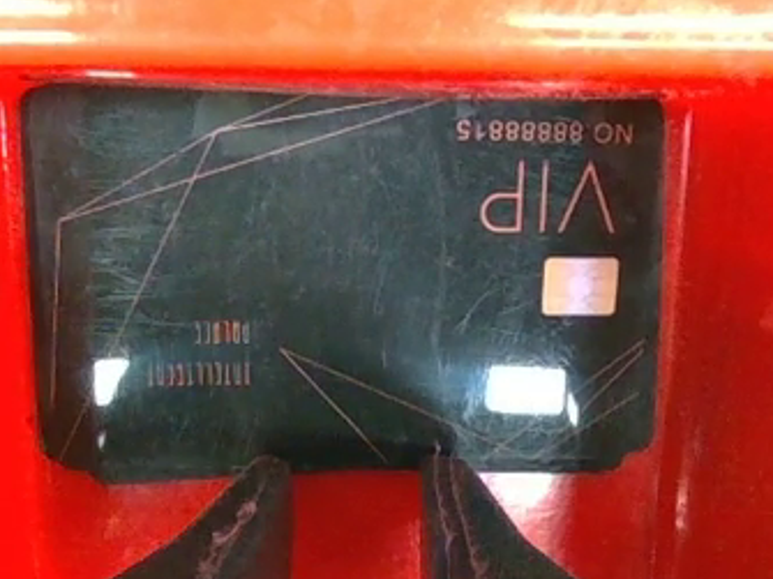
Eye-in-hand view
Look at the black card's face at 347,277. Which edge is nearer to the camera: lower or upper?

Upper.

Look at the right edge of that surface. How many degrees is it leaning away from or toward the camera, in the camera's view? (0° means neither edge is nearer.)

Away by 1 degree.

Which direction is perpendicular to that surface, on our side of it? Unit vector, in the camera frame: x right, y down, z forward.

(0.05, 0.21, -0.98)

